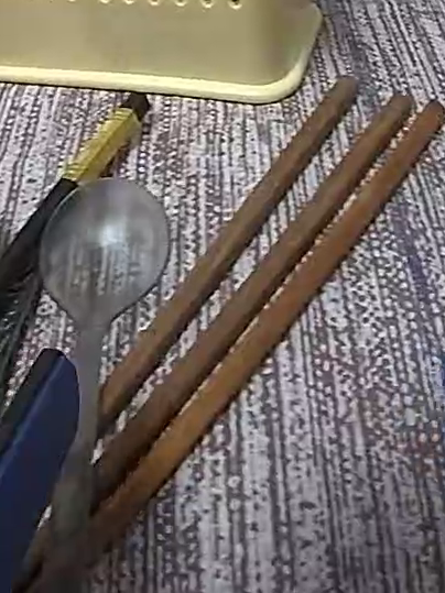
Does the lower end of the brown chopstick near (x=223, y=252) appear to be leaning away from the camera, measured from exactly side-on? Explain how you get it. Ends: lower (x=92, y=425); upper (x=354, y=79)
Axis, upper to lower (right, down, forward): [-0.53, 0.73, -0.42]
Result: No.
